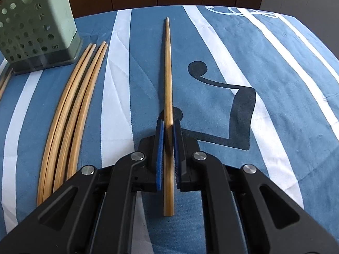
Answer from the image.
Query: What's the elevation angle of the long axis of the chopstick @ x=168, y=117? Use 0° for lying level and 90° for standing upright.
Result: 0°
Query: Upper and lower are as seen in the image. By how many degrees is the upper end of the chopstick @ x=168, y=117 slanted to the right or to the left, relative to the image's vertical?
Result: 0°
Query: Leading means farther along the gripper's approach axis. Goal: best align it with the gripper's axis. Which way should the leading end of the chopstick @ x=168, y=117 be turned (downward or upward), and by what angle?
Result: turn it 35° down
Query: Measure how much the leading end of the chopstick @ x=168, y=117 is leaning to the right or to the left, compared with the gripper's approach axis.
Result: 1° left
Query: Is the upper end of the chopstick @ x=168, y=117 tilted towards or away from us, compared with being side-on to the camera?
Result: away
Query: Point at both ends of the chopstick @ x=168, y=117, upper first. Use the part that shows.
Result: x=167, y=17 and x=169, y=216
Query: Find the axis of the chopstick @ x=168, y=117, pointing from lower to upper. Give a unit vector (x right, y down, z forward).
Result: (-0.01, -0.91, 0.43)
